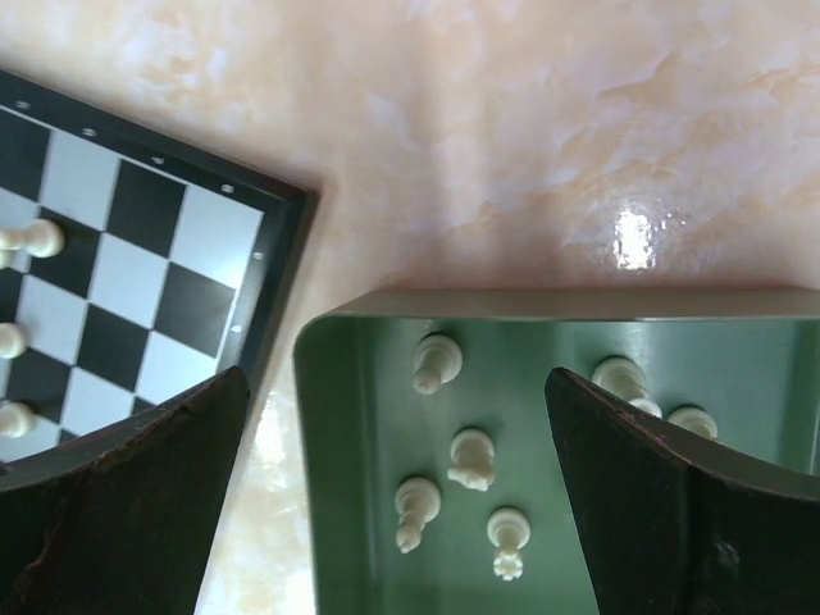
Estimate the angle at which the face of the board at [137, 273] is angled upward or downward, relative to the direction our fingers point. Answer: Upward by 39 degrees
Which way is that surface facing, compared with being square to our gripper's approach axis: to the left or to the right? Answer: To the left
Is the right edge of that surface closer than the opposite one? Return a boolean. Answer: True
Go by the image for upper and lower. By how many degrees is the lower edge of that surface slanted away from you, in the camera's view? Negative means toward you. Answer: 9
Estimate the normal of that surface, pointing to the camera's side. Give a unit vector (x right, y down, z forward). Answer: x=-0.17, y=0.17, z=-0.97
